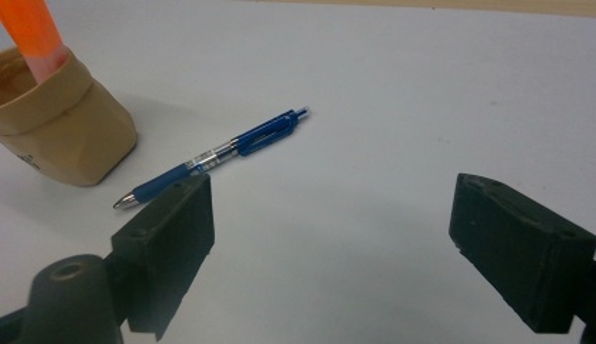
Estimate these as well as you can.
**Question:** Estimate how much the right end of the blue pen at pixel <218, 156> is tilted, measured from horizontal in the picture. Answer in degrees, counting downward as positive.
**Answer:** -25

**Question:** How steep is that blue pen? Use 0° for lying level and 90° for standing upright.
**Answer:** 1 degree.

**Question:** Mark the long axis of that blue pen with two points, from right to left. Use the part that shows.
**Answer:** <310, 113> and <112, 205>

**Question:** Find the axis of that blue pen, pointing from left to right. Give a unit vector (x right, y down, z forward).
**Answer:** [0.88, -0.44, 0.16]

